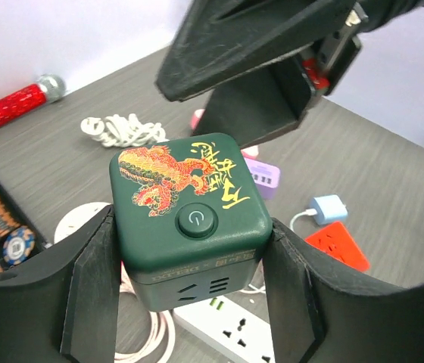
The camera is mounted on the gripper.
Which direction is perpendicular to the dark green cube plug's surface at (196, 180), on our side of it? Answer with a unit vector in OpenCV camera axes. x=0.07, y=-0.58, z=-0.81
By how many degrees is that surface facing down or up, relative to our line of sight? up by 35 degrees
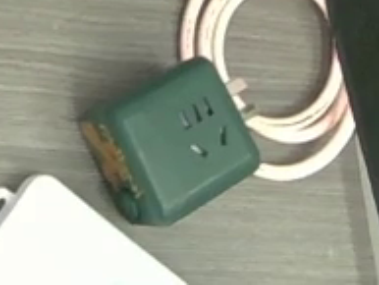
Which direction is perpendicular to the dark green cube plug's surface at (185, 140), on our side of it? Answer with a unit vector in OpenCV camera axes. x=0.34, y=-0.06, z=-0.94
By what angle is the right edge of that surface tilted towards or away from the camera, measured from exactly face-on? away by 20 degrees
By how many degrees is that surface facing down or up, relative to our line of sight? up by 4 degrees
